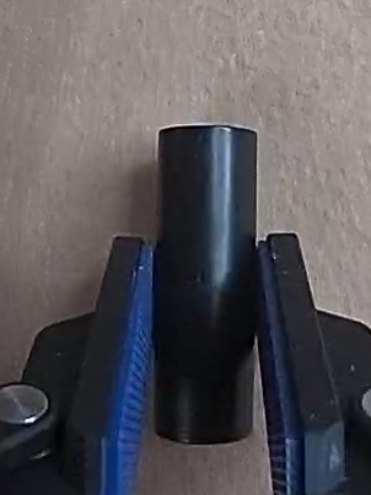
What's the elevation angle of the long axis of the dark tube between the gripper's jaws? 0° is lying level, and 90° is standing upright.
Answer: 4°
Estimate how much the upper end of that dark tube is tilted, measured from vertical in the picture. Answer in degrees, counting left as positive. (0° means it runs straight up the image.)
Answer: -1
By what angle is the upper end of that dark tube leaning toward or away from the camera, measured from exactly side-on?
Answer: 6° toward the camera
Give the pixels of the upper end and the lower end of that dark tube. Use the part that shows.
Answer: [210, 126] and [201, 444]
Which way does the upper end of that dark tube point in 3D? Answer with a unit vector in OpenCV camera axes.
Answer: x=0.03, y=-1.00, z=-0.05
